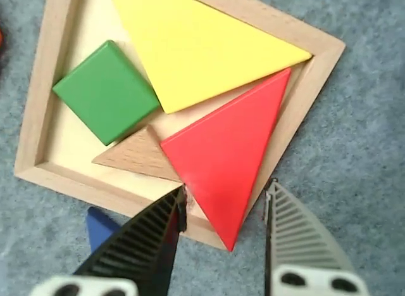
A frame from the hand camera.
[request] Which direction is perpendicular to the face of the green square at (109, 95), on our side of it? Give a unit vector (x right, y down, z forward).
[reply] x=-0.02, y=0.36, z=-0.93
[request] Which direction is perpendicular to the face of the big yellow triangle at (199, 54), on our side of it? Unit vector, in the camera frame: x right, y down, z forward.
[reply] x=-0.01, y=0.34, z=-0.94
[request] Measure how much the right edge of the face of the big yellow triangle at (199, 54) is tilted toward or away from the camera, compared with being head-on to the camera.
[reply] toward the camera by 1°
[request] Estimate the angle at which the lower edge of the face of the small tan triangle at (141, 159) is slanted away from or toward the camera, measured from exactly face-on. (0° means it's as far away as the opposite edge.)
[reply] away from the camera by 26°
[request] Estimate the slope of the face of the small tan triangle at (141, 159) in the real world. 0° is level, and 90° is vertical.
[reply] 2°
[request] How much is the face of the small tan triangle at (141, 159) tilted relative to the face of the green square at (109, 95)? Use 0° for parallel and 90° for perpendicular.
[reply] 2°
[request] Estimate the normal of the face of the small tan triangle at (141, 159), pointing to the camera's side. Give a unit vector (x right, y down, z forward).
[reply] x=-0.04, y=0.39, z=-0.92
